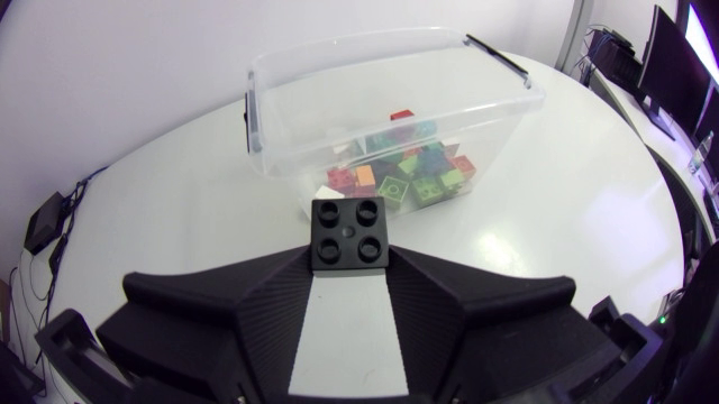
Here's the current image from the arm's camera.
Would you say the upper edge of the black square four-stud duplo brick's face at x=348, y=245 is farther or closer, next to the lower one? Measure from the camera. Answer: Farther.
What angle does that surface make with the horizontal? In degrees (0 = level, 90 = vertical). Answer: 9 degrees.
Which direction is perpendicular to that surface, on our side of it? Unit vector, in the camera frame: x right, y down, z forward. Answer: x=0.01, y=-0.41, z=-0.91
